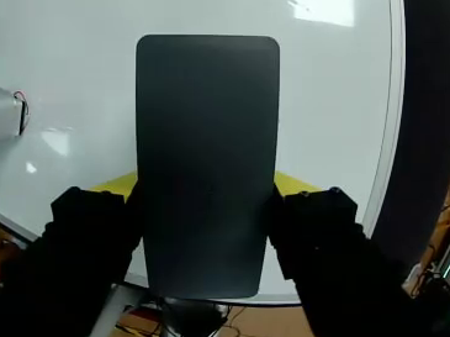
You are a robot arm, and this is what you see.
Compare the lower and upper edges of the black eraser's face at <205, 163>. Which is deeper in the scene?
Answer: lower
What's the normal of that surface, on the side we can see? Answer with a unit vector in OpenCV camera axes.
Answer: x=0.08, y=0.32, z=-0.94
